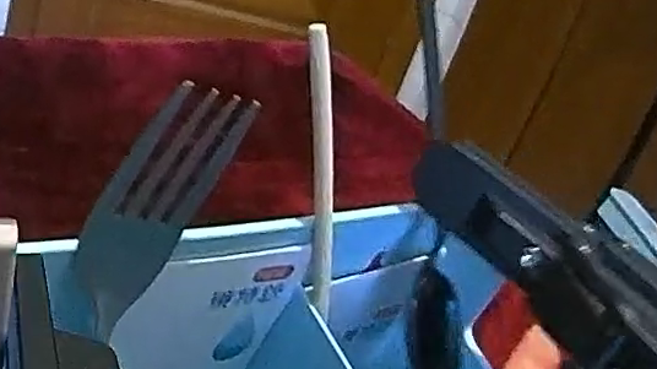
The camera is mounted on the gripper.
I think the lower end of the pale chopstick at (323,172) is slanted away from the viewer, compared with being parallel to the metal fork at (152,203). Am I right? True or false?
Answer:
true
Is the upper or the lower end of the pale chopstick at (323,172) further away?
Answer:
lower
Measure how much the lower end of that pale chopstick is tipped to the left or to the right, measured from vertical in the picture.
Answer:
0°
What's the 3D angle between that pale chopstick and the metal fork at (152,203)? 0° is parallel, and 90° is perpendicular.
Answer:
36°
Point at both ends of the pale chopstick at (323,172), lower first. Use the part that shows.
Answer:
(318,320) and (318,23)
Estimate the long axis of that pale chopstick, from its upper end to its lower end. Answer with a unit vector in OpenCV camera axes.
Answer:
x=0.00, y=0.86, z=0.51
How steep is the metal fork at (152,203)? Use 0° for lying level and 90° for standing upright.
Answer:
69°
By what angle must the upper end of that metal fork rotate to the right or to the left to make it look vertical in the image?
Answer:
turn it left by 31°
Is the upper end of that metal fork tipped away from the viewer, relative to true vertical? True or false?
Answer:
true
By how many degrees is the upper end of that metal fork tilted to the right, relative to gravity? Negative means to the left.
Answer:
12
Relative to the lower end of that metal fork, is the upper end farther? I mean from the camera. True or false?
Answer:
false
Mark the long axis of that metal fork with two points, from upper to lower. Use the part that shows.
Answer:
(223,82) and (76,322)
